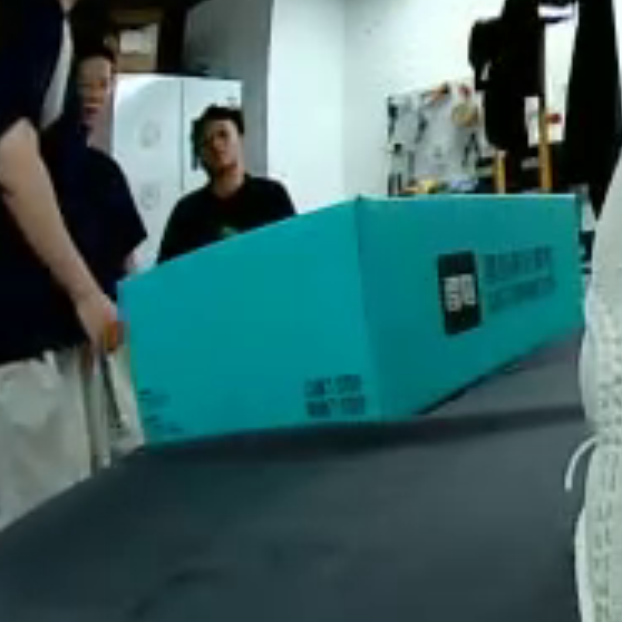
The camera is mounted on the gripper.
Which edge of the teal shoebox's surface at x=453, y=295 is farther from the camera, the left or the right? Right.
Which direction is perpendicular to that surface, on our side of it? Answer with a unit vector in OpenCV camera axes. (0.71, -0.13, -0.69)
